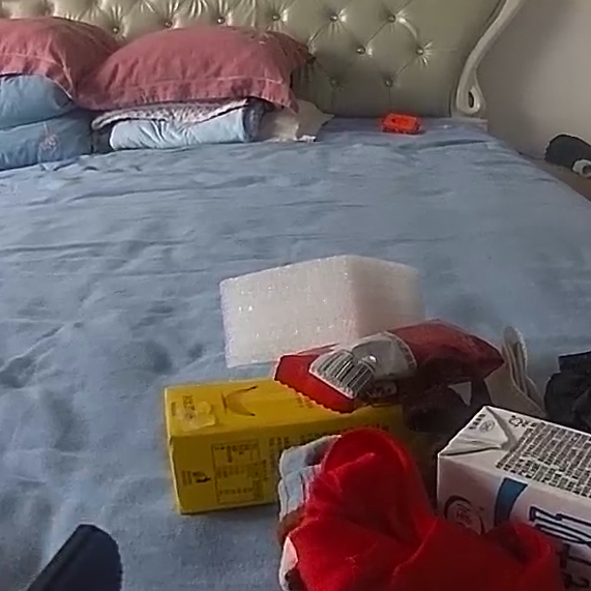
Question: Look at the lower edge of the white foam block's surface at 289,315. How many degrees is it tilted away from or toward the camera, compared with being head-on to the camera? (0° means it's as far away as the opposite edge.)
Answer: 0 degrees.

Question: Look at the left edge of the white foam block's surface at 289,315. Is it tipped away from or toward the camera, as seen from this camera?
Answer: Away from the camera.

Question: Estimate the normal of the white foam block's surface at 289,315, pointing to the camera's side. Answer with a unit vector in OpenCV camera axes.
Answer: x=-0.58, y=-0.02, z=-0.81

